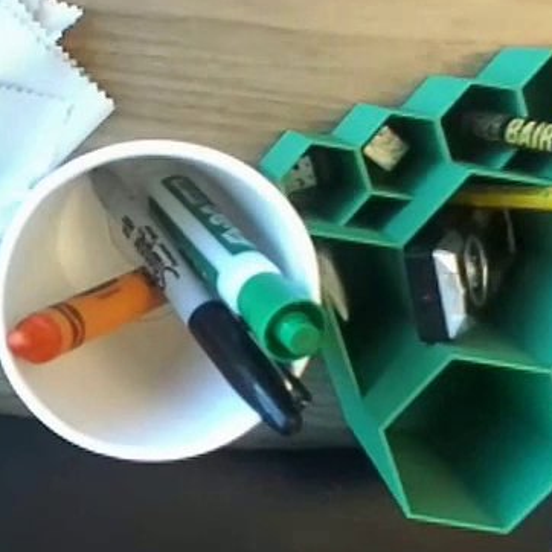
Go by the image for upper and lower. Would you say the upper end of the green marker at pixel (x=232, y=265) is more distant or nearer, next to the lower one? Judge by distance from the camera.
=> more distant
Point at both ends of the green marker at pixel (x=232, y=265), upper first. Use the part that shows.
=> (x=153, y=177) and (x=312, y=354)
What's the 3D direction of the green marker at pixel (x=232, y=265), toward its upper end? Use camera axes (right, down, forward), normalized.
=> [-0.45, -0.48, 0.76]
